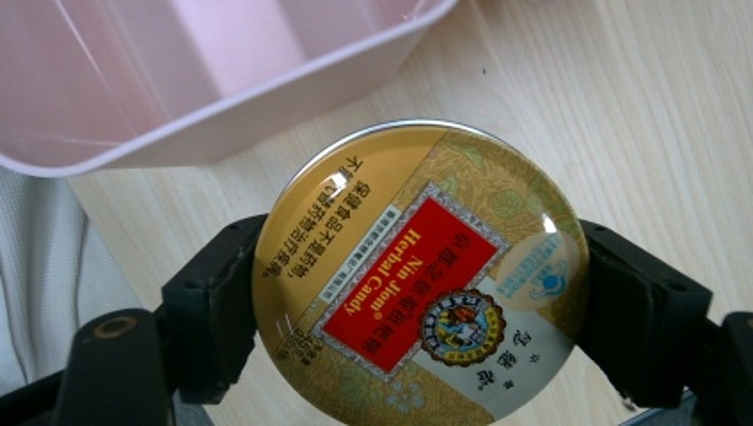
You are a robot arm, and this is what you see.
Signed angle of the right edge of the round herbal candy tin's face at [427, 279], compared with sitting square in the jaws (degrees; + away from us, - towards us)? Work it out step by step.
Normal (right, down, forward): (-0.01, 0.21, -0.98)
Line between the fingertips: (1.00, 0.01, 0.01)
Result: -1

